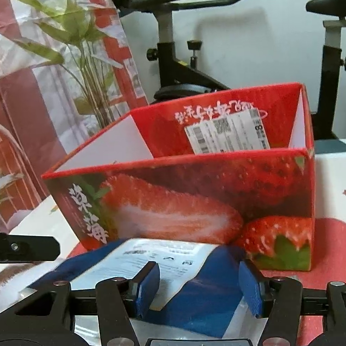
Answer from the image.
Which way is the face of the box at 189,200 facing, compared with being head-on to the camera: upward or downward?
Downward.
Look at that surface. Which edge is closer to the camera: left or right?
The right edge.
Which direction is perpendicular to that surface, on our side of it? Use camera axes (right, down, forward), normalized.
x=-0.40, y=0.53, z=-0.75
